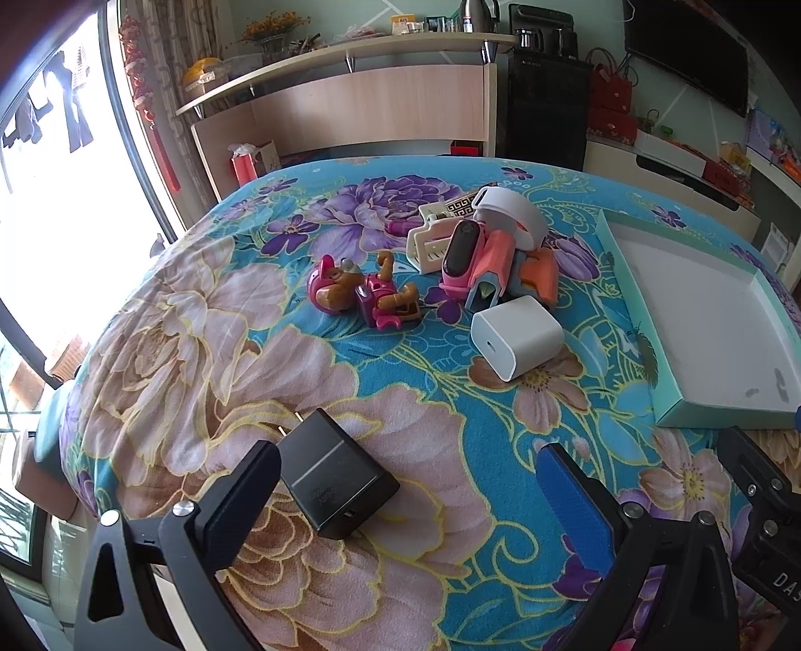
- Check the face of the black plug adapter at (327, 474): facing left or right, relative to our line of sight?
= Left.
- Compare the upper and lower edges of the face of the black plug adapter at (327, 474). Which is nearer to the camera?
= The lower edge.
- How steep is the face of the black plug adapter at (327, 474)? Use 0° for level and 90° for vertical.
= 7°.
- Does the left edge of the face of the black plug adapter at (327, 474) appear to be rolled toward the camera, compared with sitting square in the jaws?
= No.
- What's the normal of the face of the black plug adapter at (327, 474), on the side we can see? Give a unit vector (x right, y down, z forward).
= x=-0.21, y=-0.70, z=-0.68
